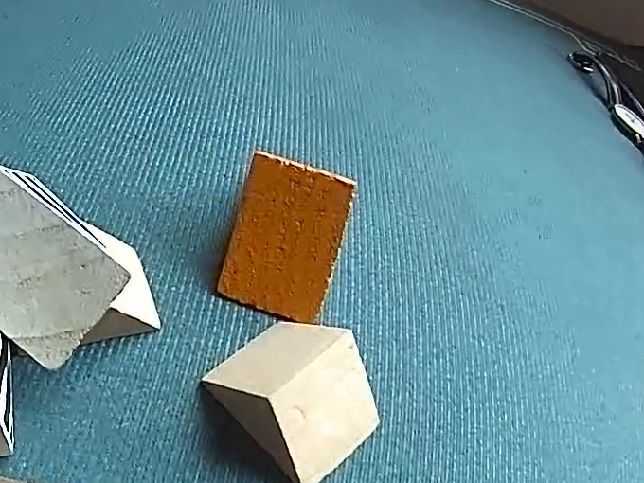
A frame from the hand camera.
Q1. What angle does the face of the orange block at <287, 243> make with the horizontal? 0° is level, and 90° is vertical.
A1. 45°

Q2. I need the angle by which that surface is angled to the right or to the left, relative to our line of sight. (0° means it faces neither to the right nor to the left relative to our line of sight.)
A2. 0°

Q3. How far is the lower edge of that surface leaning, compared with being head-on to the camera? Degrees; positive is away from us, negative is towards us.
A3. 0

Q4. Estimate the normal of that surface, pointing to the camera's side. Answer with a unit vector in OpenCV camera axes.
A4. (0.07, 0.00, -1.00)

